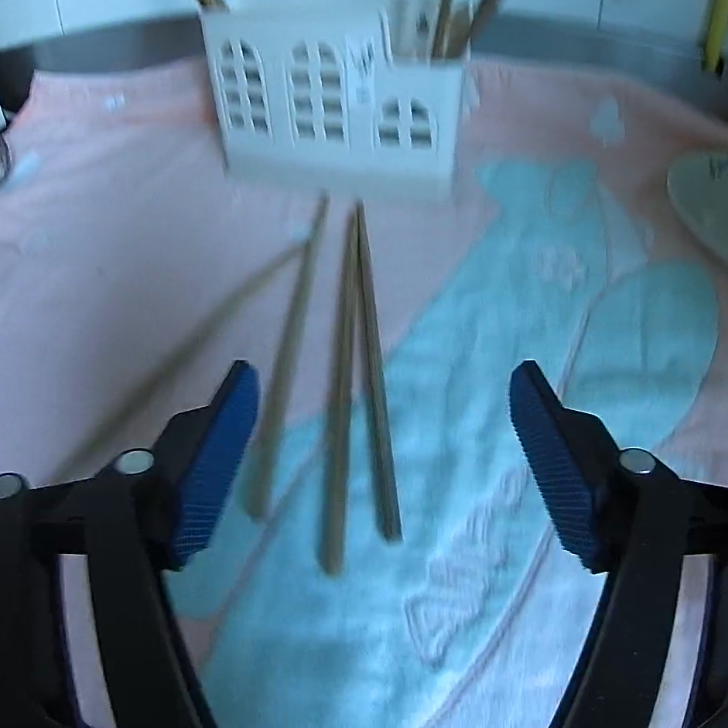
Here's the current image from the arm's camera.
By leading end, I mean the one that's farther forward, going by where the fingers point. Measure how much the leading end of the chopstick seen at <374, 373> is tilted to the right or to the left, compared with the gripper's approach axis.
5° left.

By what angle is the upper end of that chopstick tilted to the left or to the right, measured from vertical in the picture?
5° left.

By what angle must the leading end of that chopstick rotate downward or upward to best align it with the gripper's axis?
Turn it 25° down.

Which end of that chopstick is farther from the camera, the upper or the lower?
Upper.

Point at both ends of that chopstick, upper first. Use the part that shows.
<359, 202> and <390, 541>

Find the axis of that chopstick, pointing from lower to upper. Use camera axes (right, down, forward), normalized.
[-0.06, -0.81, 0.59]

